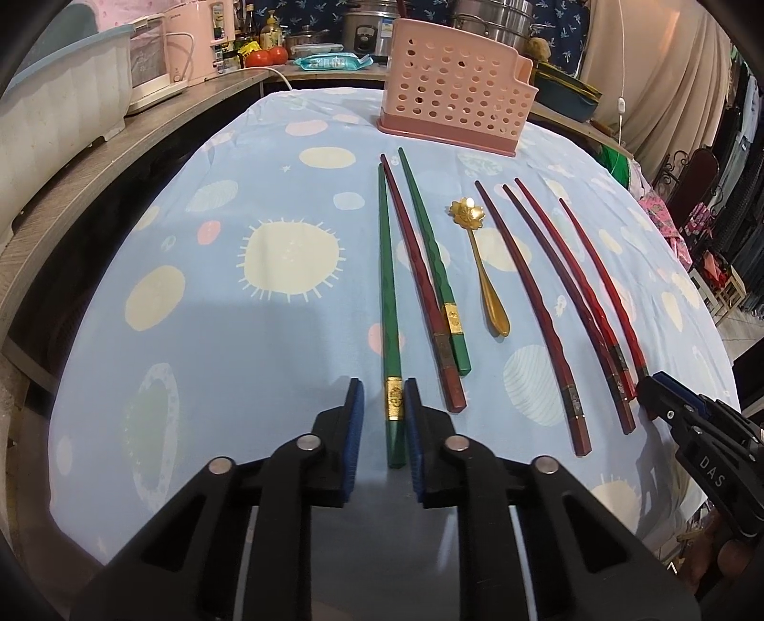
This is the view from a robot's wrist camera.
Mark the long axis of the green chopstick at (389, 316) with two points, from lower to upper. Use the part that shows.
(396, 468) and (380, 164)
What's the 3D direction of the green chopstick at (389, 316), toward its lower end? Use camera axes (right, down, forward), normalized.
x=0.03, y=0.82, z=-0.58
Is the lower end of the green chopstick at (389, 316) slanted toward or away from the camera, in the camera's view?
Toward the camera
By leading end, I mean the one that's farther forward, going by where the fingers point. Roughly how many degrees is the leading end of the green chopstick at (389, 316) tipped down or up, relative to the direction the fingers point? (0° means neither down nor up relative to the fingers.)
39 degrees up
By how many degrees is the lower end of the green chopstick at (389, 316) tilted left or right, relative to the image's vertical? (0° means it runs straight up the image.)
3 degrees right
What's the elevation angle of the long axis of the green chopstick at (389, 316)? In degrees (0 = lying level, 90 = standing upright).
0 degrees
